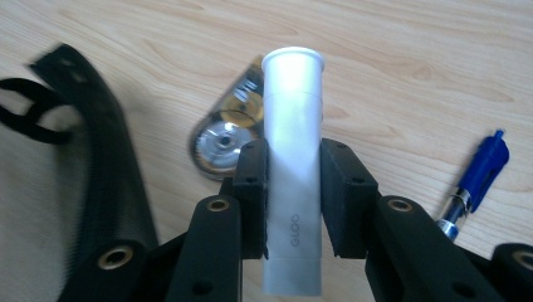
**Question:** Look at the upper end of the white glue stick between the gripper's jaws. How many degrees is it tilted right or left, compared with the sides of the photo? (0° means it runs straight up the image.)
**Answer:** 1° left

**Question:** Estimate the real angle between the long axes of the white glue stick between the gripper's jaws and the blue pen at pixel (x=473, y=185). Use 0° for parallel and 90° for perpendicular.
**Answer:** 41°

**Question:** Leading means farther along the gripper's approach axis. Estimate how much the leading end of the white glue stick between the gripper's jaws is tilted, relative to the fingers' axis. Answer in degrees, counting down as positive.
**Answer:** -63

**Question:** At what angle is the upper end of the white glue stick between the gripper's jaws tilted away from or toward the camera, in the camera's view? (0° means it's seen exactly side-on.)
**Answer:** 7° away from the camera

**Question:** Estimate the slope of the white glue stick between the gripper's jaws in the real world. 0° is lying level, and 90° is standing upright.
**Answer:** 18°

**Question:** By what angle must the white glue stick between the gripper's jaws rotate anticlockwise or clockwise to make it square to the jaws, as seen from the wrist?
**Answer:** 0°

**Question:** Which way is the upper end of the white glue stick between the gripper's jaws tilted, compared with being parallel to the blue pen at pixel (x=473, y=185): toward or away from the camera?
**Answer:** toward the camera

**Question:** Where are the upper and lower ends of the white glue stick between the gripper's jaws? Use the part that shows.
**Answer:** (x=290, y=47) and (x=294, y=295)

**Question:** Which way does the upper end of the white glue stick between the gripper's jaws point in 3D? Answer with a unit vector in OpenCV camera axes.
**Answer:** x=0.00, y=-0.99, z=0.17

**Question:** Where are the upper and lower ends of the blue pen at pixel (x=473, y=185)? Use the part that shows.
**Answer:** (x=506, y=131) and (x=443, y=235)

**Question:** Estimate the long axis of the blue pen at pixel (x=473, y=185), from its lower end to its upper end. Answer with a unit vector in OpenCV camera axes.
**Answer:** x=0.65, y=-0.72, z=0.25

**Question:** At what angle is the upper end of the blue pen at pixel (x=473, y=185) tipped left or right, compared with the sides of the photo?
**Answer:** 32° right

